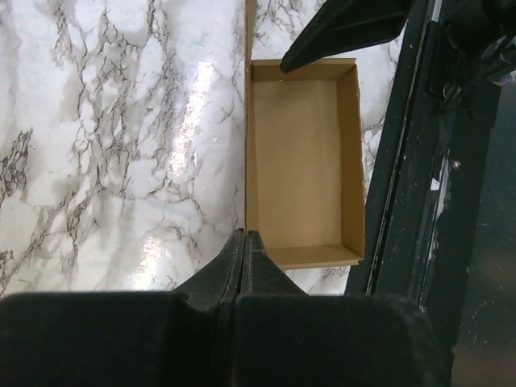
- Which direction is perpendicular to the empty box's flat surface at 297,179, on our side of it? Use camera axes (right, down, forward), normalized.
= x=0.01, y=0.11, z=-0.99
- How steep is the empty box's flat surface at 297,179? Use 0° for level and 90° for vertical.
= 17°
